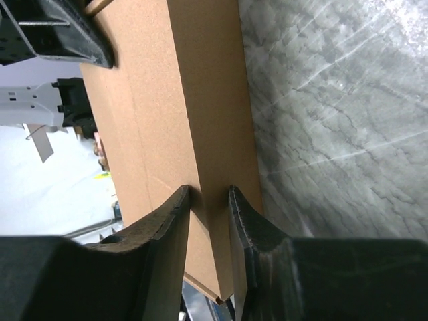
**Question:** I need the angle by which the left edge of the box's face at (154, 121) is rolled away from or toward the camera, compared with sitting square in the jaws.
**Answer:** 47 degrees away from the camera

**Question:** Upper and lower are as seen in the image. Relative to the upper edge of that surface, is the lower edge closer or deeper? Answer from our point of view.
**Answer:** deeper

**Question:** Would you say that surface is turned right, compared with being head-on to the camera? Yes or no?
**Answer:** no

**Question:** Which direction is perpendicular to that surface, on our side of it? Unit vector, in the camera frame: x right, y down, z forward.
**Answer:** (-0.75, 0.30, -0.59)

